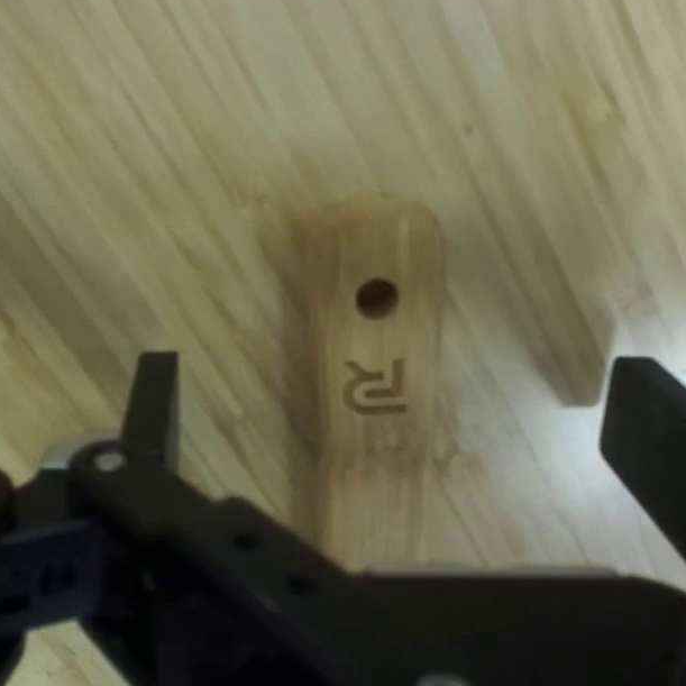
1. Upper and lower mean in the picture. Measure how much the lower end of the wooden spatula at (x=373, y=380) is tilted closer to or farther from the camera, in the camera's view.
29 deg farther
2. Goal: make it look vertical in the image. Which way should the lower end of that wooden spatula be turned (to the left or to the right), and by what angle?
turn it 1 deg left
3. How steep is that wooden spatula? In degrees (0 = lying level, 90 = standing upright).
0 deg
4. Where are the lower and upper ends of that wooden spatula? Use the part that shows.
(x=375, y=568) and (x=371, y=200)
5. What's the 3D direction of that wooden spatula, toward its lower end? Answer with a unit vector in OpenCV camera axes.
[0.02, 0.90, 0.43]
